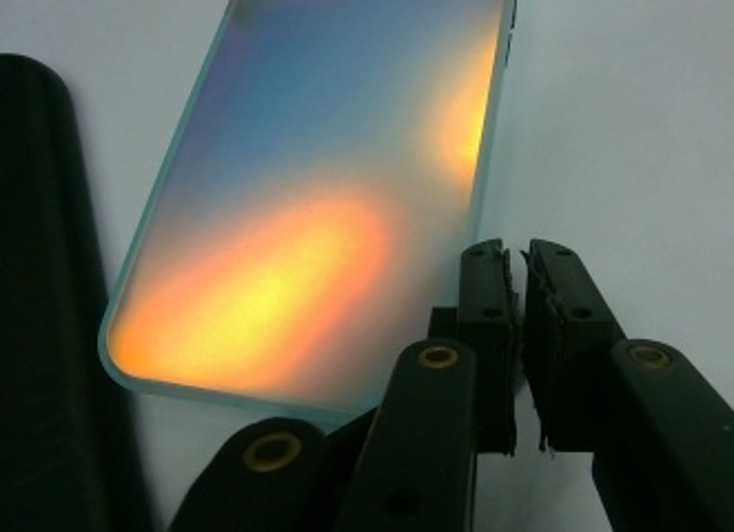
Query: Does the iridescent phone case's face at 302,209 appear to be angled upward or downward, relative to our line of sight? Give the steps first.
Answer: Normal (right, down, forward): [-0.17, -0.30, -0.94]
Result: Up.
